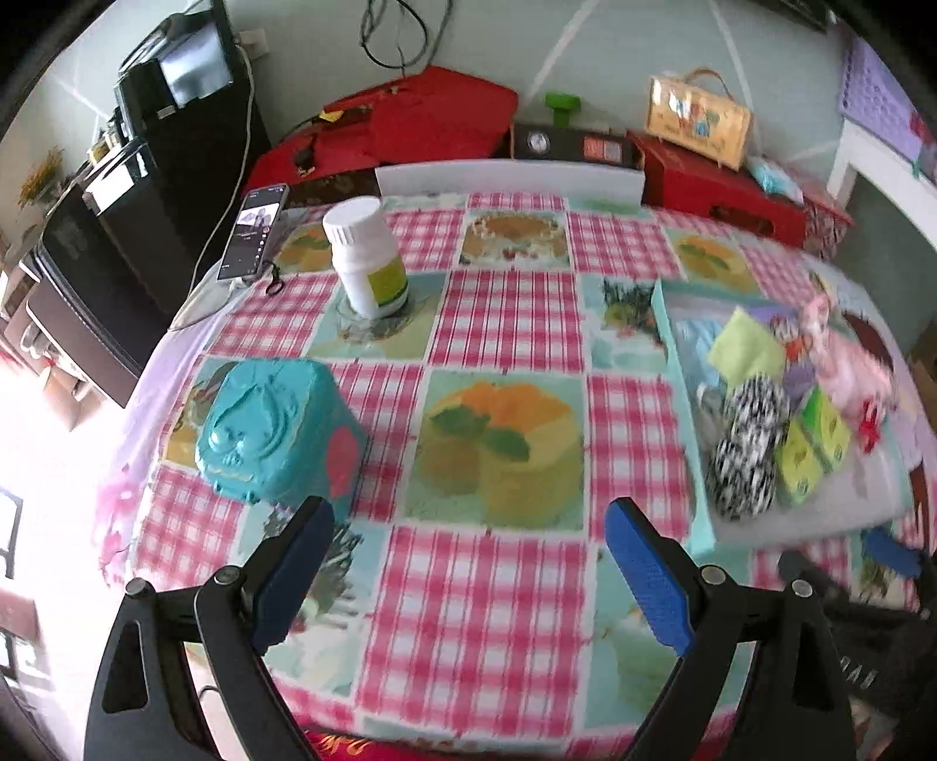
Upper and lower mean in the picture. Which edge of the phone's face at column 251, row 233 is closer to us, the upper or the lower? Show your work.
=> Normal (right, down, forward): [0.00, -0.22, -0.98]
Result: lower
